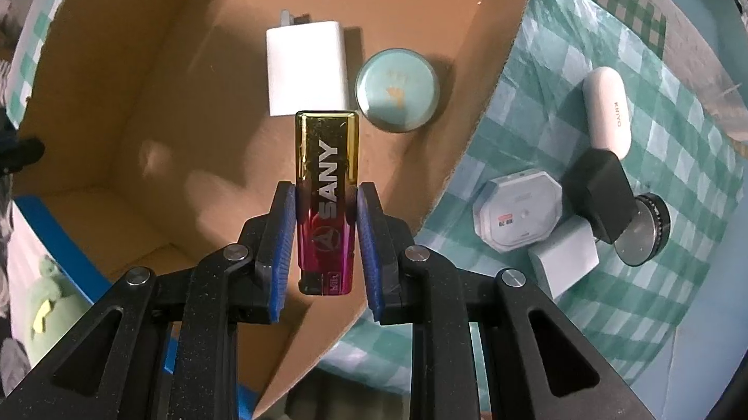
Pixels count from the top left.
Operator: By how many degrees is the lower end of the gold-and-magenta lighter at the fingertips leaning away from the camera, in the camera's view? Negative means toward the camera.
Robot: 22
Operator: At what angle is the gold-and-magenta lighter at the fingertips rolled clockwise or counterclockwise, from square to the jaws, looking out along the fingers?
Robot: Counterclockwise by 2°.
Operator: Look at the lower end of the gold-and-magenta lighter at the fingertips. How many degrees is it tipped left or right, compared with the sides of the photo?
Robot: Right by 1°.
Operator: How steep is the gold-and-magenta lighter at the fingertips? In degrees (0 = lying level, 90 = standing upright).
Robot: 7°.
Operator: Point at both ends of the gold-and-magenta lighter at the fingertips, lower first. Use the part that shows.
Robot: column 328, row 295 and column 323, row 111
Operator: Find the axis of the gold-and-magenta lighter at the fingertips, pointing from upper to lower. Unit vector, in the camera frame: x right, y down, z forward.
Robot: (-0.01, 0.93, 0.37)
